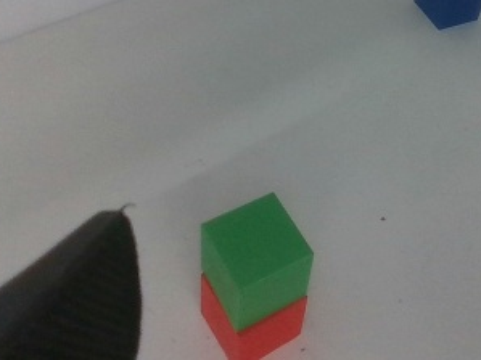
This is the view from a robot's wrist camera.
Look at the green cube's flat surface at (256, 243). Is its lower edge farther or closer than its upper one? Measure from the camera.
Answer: Closer
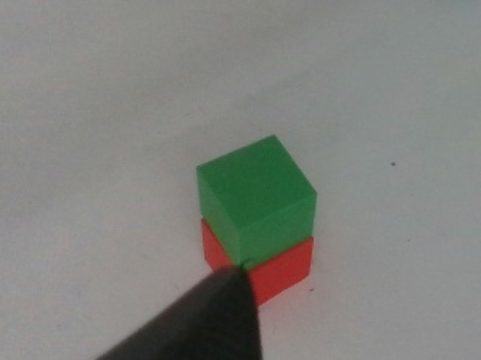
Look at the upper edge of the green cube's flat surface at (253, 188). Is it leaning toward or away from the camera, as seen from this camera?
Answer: Away from the camera
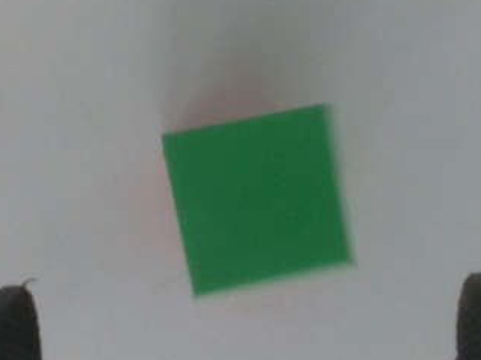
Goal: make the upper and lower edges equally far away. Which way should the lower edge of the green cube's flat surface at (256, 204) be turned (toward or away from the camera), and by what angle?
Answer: Turn it toward the camera by 7°
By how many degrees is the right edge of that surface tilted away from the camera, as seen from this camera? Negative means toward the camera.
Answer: 6
